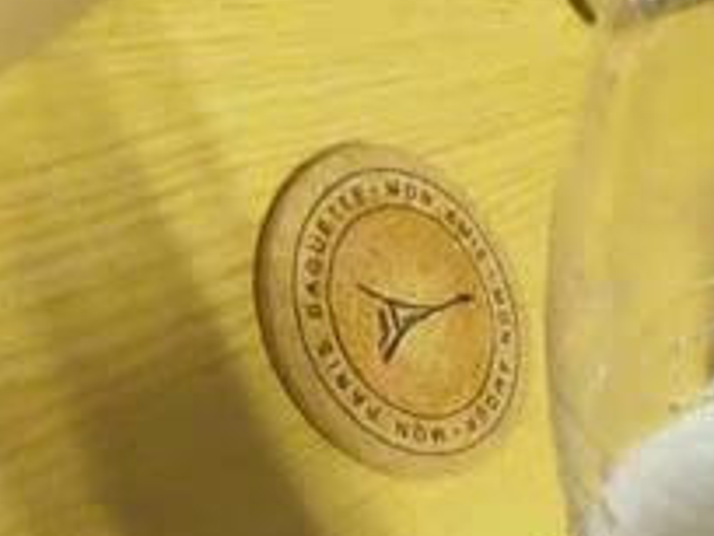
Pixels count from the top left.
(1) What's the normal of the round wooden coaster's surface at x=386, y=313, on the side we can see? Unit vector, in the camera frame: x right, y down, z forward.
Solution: [0.62, -0.22, -0.75]
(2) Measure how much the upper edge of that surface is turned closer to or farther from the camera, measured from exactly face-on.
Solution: Farther by 14 degrees.
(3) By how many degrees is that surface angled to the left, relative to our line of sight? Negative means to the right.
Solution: -41
